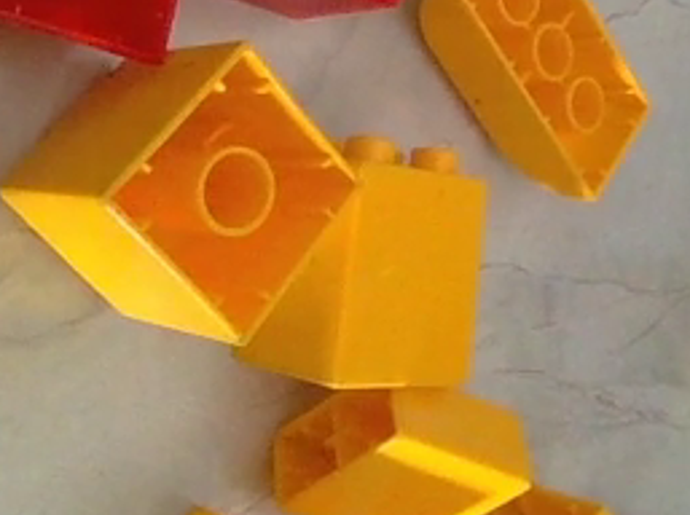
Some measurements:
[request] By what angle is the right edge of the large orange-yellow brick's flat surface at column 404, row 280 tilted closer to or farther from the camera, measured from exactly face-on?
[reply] 41° farther from the camera
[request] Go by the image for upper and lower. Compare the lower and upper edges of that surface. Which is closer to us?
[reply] The upper edge
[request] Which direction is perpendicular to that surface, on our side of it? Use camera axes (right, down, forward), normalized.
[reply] x=0.61, y=0.09, z=-0.79
